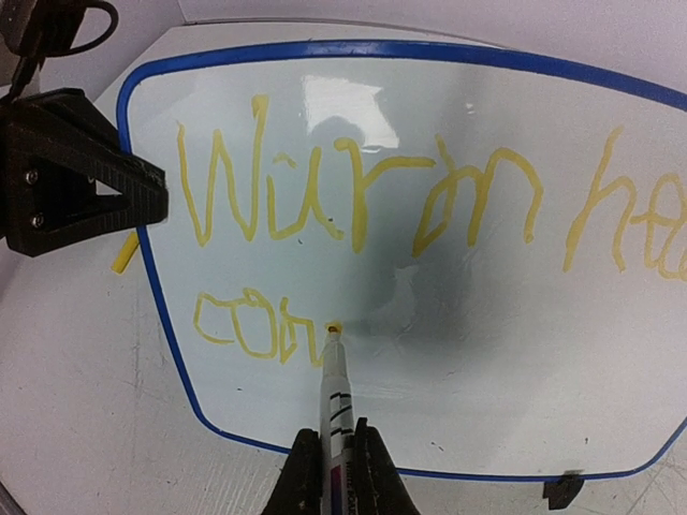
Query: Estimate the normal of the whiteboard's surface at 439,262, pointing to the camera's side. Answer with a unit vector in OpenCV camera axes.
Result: x=-0.21, y=0.45, z=-0.87
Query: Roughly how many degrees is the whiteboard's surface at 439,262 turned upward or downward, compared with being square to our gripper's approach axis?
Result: Down by 1 deg
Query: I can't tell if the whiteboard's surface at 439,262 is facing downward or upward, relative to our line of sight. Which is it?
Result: Down
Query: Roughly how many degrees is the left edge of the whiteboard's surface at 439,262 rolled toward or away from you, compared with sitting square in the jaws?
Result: Away by 13 deg
